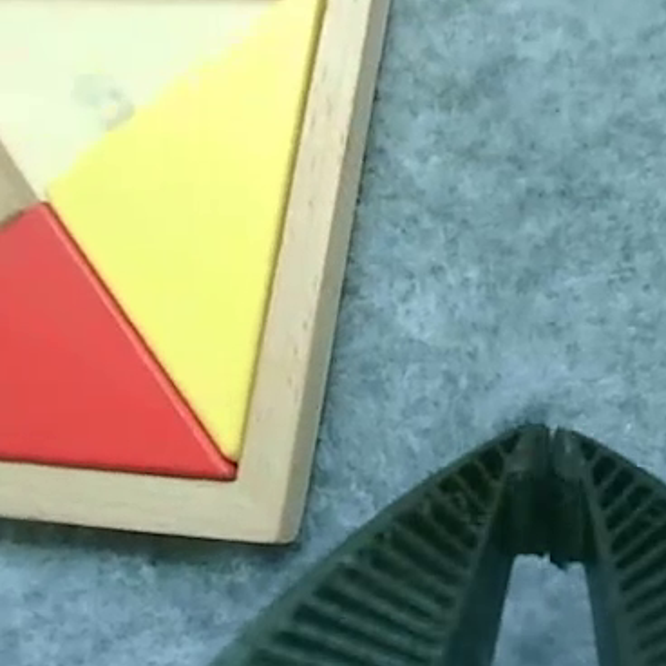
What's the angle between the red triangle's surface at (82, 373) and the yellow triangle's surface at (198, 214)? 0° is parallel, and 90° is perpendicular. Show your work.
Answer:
Normal (right, down, forward): (-0.40, -0.19, -0.90)
Other normal: (-0.38, -0.19, -0.90)
Result: 1°
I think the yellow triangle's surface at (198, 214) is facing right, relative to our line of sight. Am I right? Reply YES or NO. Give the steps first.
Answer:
Normal (right, down, forward): (-0.38, -0.19, -0.90)
Result: NO
